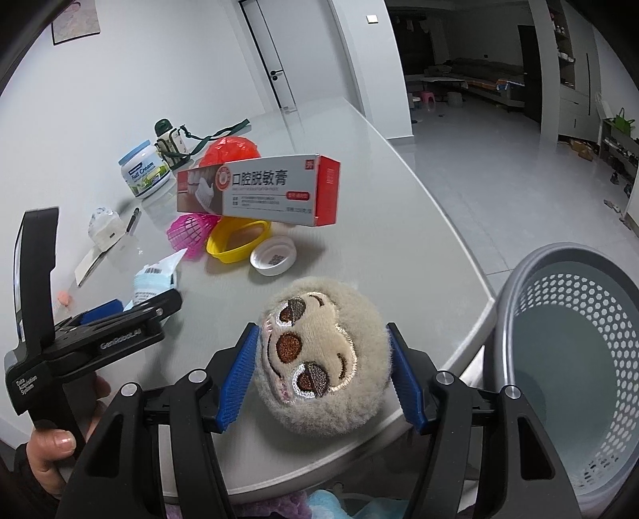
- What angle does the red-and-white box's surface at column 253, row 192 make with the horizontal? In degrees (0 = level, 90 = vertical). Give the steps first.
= Normal (right, down, forward): x=-0.51, y=0.19, z=-0.84
Up: x=-0.26, y=-0.68, z=-0.68
Result: 55 degrees
